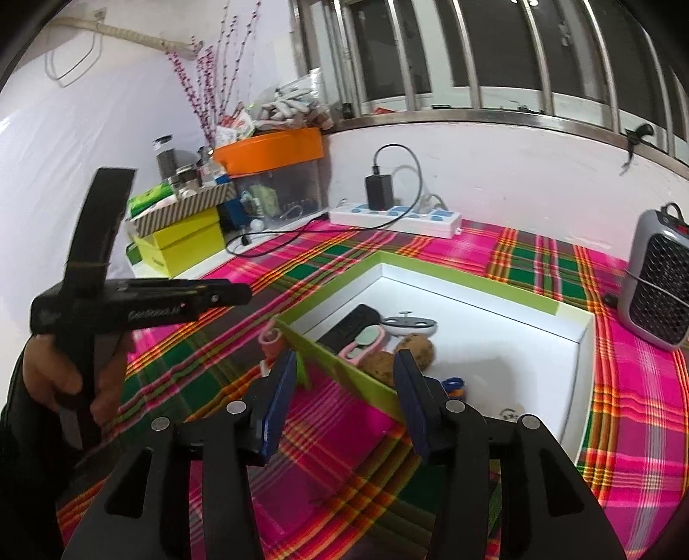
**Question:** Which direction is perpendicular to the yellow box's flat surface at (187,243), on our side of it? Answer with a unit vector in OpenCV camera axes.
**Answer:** (0.81, 0.23, -0.54)

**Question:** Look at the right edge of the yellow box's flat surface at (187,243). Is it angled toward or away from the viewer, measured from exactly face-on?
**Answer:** away from the viewer

